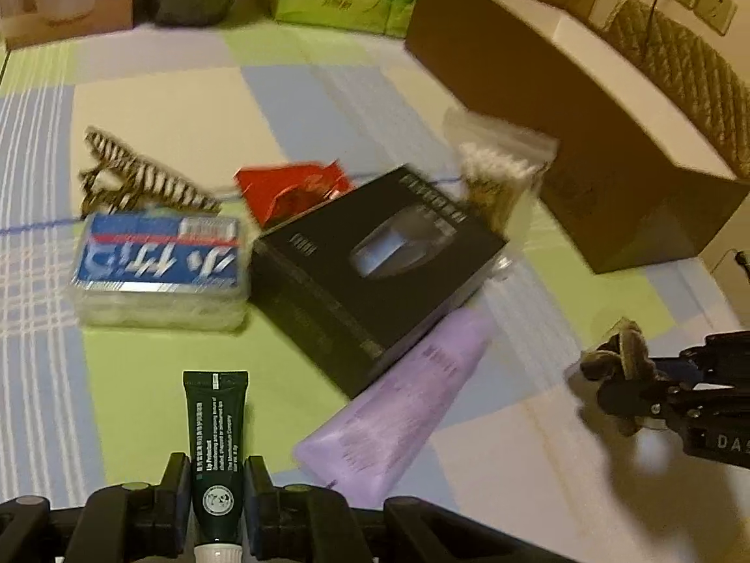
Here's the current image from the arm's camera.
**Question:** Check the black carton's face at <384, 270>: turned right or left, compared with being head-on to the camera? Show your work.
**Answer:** Normal (right, down, forward): [0.31, -0.64, -0.70]
Result: Right

